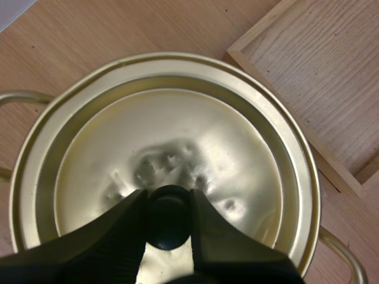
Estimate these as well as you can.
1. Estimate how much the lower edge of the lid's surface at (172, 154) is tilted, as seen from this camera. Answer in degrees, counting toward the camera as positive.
-5
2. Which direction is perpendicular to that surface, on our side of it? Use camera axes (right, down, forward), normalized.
[0.02, 0.03, -1.00]
